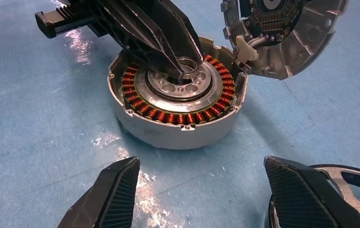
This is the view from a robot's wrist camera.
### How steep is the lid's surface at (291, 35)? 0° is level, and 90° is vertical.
86 deg.

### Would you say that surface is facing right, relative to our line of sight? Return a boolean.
False

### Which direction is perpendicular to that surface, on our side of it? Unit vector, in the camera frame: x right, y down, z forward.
(-0.95, 0.18, -0.26)

